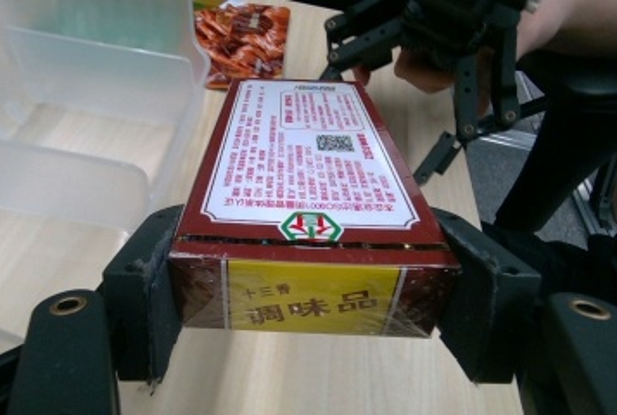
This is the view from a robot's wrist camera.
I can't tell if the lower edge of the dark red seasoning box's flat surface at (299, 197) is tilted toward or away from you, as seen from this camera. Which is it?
toward
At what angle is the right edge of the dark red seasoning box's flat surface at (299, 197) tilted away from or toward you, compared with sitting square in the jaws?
1 degree away
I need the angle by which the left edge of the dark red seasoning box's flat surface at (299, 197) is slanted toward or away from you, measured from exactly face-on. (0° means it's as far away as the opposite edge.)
6 degrees toward
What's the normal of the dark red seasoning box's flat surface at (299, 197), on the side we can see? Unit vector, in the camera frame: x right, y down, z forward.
(0.08, -0.75, -0.65)
